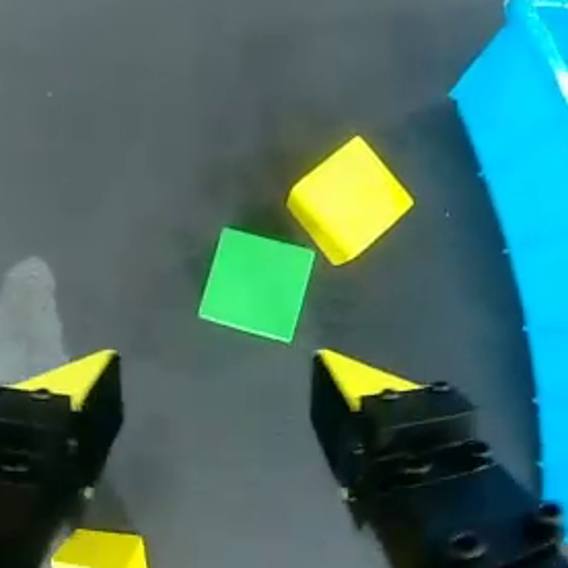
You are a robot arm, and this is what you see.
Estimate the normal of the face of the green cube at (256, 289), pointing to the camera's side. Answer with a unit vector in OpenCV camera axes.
(0.07, -0.03, -1.00)

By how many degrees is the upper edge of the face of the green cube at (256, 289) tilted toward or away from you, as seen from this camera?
1 degree away

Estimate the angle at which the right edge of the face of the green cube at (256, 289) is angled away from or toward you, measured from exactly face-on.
1 degree away

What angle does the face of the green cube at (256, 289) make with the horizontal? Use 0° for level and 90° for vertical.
0 degrees

